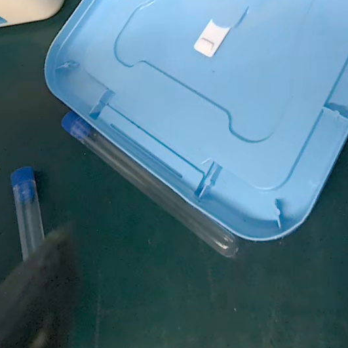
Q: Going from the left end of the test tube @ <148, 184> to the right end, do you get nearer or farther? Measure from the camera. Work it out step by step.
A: Ends: right <236, 253>; left <64, 117>
Axis, left to right (right, down, forward): (0.76, 0.51, -0.41)
Result: nearer
